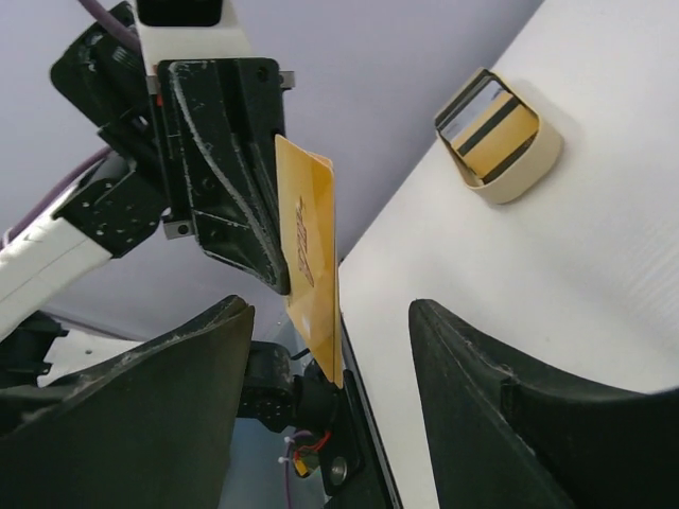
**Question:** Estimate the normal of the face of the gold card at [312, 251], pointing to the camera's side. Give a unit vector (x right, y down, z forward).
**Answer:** (-0.88, 0.20, -0.42)

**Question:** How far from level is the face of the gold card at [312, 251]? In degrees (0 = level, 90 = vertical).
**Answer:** 36°.

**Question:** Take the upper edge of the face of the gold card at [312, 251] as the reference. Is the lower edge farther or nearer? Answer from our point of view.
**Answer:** Farther.

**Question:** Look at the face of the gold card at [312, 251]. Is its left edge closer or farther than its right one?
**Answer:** Farther.

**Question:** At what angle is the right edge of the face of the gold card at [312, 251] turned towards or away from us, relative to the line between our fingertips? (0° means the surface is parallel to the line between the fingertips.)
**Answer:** 62° towards us.

